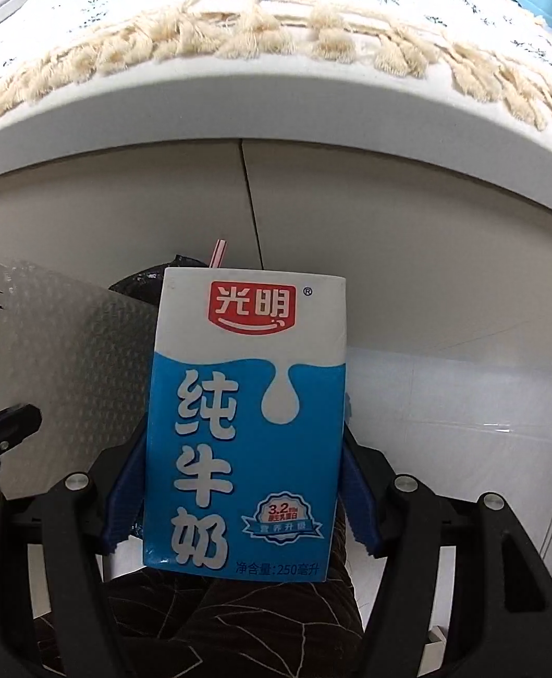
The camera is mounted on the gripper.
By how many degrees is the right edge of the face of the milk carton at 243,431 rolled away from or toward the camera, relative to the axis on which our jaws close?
2° toward
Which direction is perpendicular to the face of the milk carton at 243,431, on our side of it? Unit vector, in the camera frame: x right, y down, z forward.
[0.06, -0.24, -0.97]
